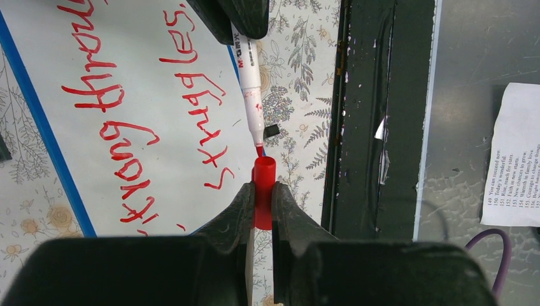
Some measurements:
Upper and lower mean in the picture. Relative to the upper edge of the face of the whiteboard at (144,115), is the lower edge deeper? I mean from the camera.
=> Nope
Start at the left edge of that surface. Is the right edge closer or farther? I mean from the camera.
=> Farther
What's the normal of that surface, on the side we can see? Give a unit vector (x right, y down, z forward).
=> (0.79, -0.18, -0.59)
